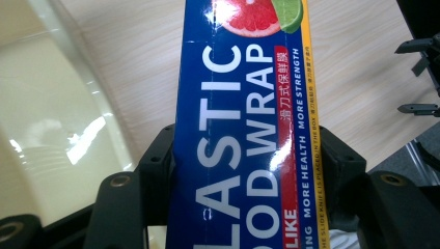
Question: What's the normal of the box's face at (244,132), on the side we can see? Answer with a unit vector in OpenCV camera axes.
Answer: [-0.04, -0.25, -0.97]

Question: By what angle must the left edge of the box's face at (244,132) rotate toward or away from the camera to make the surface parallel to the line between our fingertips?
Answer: Turn it toward the camera by 2 degrees.

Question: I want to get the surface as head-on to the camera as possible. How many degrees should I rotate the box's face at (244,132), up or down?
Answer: Turn it down by 13 degrees.

